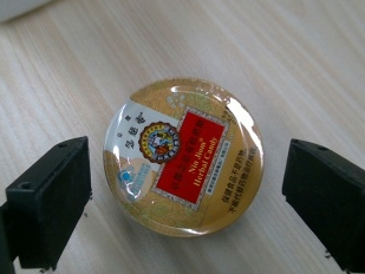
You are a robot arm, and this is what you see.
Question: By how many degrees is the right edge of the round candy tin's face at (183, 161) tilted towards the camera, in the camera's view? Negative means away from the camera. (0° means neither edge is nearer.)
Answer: -8

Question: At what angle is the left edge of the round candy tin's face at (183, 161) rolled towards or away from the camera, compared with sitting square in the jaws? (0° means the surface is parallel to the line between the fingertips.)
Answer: 2° towards

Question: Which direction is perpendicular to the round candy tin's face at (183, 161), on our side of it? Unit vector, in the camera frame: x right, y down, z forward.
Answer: [0.13, -0.21, -0.97]

